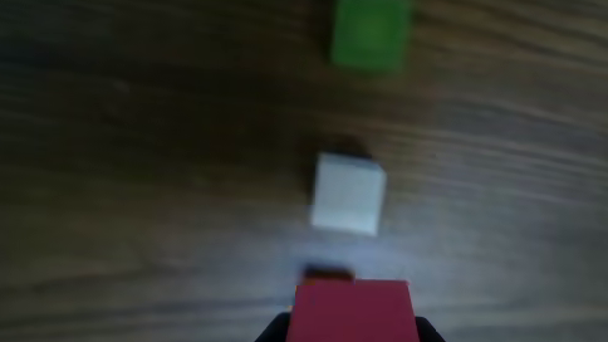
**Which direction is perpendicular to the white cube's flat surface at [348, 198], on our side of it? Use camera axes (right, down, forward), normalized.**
x=-0.04, y=0.25, z=-0.97

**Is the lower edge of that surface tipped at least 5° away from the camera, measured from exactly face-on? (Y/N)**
Y

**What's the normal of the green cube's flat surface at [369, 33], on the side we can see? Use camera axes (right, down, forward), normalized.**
x=-0.02, y=0.16, z=-0.99

